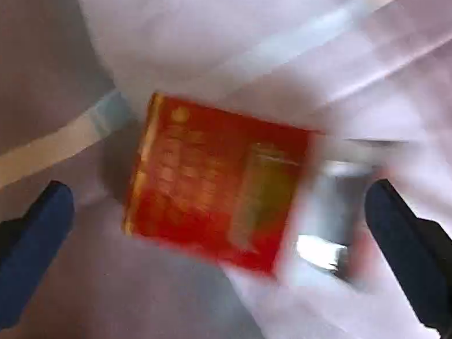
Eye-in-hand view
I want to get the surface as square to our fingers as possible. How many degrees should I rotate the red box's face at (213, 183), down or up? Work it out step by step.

Normal (right, down, forward): (-0.11, 0.00, -0.99)
Fingers: (-0.03, -0.49, 0.87)
Result: Turn it 29° down

